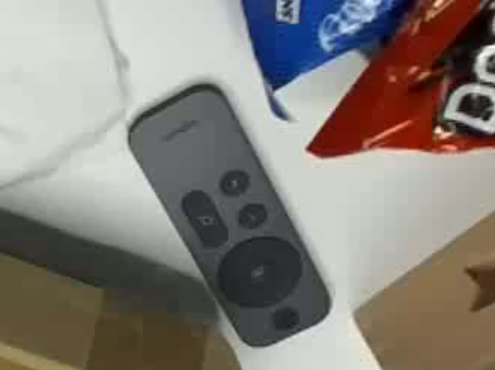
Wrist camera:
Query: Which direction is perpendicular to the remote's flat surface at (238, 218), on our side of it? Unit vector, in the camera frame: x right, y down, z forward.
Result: [0.19, 0.43, -0.88]
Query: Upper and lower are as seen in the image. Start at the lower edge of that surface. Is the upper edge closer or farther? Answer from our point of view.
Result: closer
